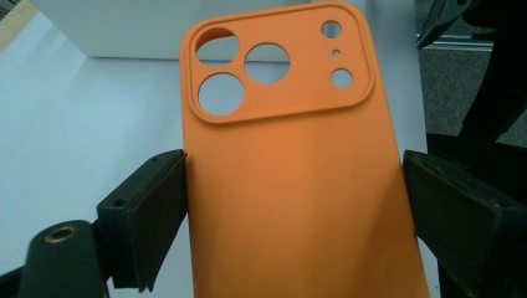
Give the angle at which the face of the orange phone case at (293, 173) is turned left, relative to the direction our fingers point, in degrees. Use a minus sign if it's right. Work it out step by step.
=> Normal (right, down, forward): [-0.05, -0.21, -0.98]
Fingers: [0.00, -0.30, 0.95]
Result: 4
